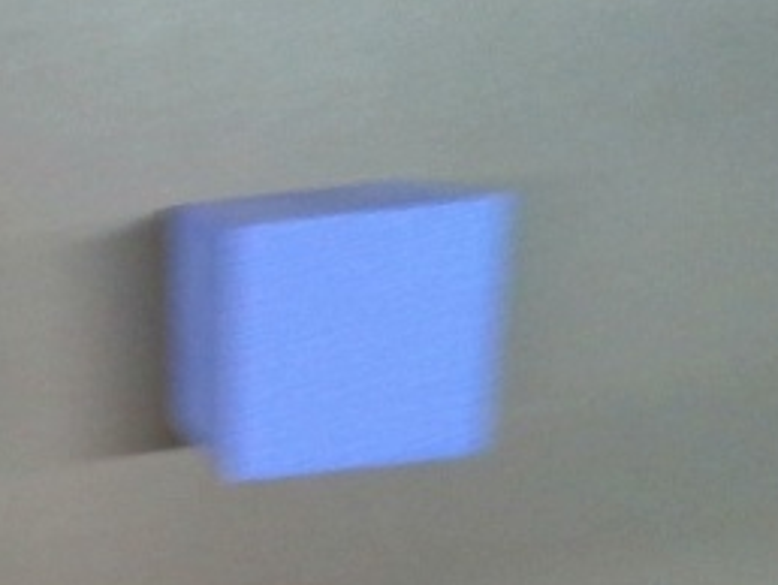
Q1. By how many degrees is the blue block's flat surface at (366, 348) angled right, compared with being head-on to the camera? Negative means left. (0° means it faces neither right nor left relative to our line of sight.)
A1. 22

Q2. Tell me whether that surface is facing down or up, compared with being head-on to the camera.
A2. Down.

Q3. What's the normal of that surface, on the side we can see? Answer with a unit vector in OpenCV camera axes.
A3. x=0.38, y=0.16, z=-0.91

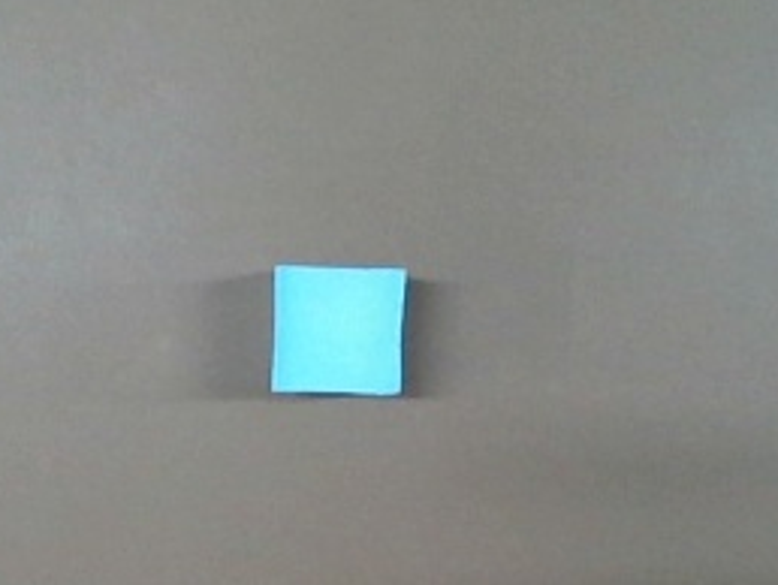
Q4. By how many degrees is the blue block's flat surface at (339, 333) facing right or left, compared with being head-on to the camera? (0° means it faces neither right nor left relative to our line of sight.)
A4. Right by 5 degrees.

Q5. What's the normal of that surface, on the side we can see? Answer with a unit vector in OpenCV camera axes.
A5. x=0.12, y=-0.01, z=-0.99

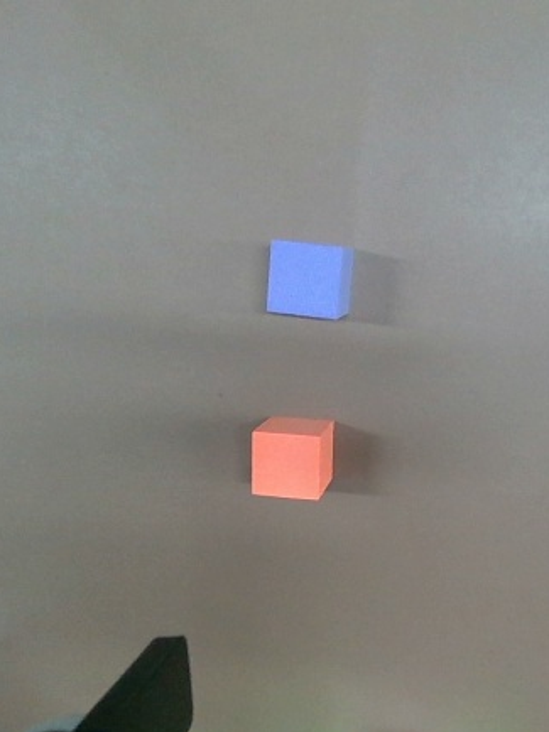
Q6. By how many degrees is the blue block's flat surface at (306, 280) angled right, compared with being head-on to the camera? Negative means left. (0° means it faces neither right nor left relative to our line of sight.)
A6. -14

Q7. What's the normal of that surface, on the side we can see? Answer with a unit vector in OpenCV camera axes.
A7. x=-0.29, y=0.17, z=-0.94

